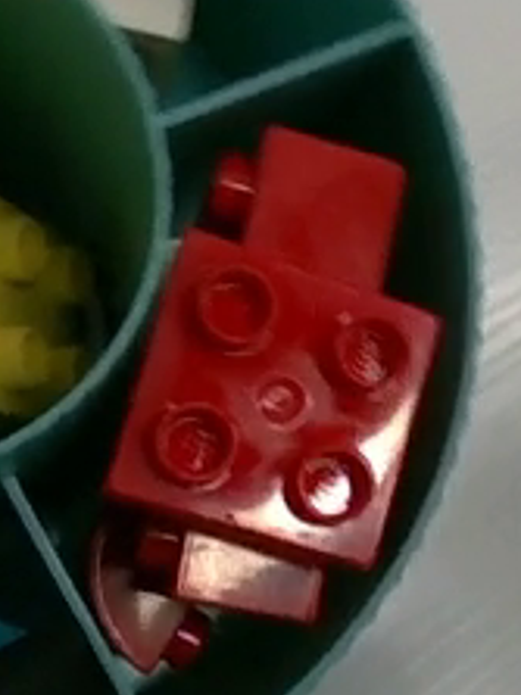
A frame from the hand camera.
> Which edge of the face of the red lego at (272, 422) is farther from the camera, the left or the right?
the right edge
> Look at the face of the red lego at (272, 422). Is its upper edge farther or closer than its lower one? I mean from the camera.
farther
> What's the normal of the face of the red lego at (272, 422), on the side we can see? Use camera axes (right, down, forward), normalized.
(0.23, -0.22, -0.95)
